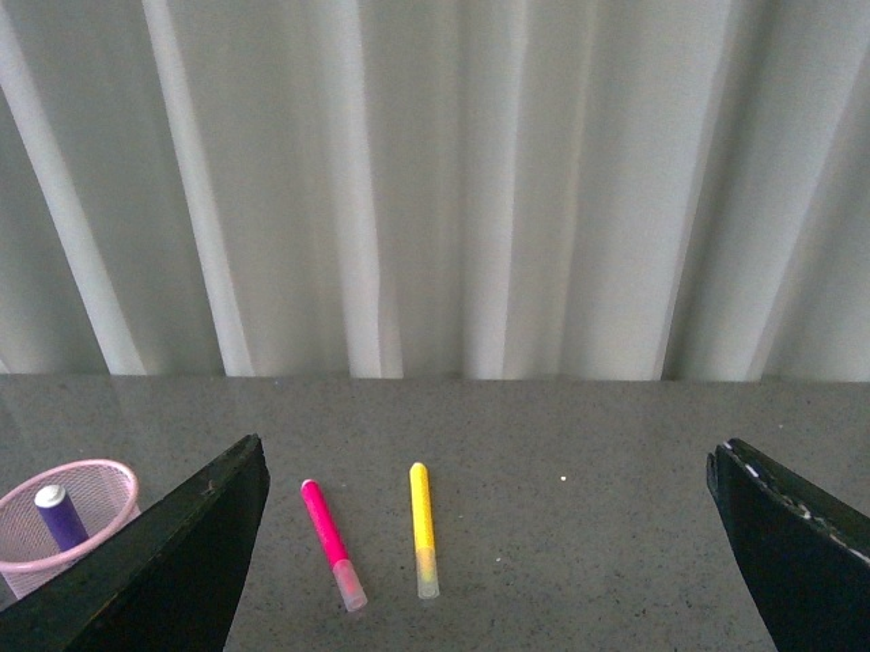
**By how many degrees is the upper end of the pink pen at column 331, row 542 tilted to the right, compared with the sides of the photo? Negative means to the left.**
-22

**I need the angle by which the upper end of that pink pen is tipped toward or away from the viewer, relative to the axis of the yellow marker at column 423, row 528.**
6 degrees away from the viewer.

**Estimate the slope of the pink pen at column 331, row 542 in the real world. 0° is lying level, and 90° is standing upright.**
3 degrees.

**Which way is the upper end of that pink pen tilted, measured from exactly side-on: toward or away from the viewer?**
Away from the viewer.

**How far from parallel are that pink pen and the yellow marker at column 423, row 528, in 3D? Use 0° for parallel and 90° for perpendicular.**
22 degrees.

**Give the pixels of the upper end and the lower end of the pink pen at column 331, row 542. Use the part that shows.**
column 306, row 480 and column 358, row 608

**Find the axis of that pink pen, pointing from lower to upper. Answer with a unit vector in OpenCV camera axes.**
x=-0.45, y=-0.47, z=0.76

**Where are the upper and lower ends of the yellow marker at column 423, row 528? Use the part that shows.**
column 417, row 462 and column 428, row 598

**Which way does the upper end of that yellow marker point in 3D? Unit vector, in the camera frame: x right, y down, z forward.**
x=-0.09, y=-0.60, z=0.80

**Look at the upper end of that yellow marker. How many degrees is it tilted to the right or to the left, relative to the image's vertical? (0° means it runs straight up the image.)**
5 degrees to the left.

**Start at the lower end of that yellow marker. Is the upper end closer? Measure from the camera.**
No.

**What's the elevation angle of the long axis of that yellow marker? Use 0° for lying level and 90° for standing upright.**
8 degrees.

